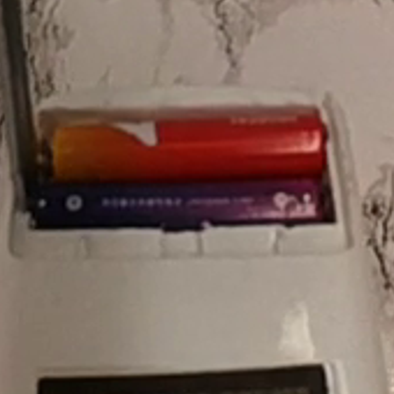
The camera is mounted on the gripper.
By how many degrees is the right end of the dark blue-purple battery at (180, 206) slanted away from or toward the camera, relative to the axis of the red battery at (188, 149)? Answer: away from the camera by 1°
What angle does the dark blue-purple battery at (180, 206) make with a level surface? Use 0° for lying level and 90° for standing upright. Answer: 19°
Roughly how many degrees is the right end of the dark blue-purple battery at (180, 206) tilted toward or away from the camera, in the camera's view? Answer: away from the camera by 4°
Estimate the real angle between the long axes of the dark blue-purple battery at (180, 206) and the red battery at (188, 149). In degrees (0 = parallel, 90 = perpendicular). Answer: 2°
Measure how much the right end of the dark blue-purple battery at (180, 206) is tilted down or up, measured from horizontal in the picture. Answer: up by 2°
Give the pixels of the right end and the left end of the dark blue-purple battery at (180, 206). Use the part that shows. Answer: (329, 199) and (31, 210)
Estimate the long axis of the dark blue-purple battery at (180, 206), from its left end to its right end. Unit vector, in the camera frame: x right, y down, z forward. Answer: [1.00, -0.04, 0.09]
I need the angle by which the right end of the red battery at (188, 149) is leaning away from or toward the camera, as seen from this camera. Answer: away from the camera by 3°
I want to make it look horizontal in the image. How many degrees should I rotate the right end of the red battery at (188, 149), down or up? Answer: turn it down by 3°
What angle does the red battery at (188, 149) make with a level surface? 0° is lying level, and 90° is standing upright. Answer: 17°
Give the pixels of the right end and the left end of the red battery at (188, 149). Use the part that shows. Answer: (326, 142) and (51, 156)
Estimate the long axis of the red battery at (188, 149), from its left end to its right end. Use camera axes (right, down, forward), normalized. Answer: [1.00, -0.05, 0.06]
